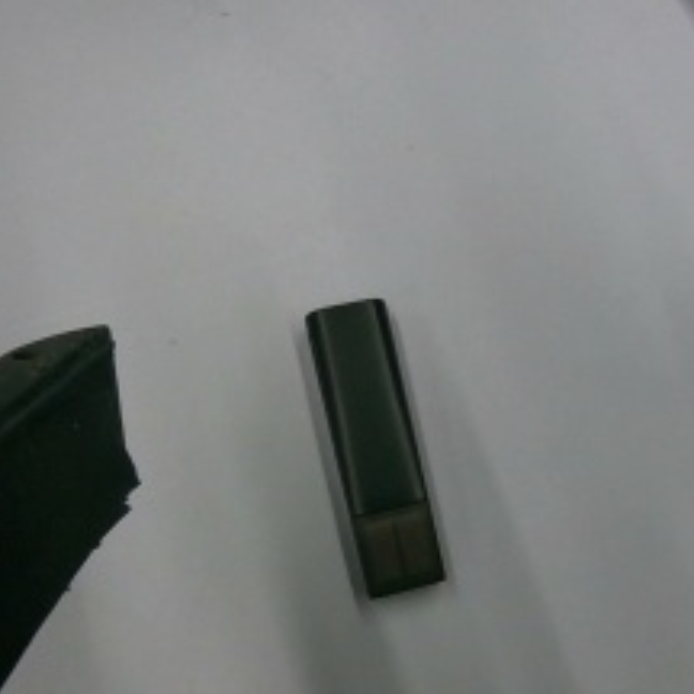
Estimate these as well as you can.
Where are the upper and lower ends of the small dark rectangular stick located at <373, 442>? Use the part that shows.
<344, 303> and <405, 591>

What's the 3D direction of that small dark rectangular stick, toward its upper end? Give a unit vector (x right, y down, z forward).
x=-0.20, y=-0.94, z=0.27

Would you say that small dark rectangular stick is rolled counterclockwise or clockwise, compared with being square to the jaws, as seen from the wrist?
Counterclockwise

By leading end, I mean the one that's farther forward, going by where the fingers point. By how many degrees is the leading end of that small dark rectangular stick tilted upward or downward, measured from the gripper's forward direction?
54° upward

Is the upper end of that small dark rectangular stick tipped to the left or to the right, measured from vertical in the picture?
To the left

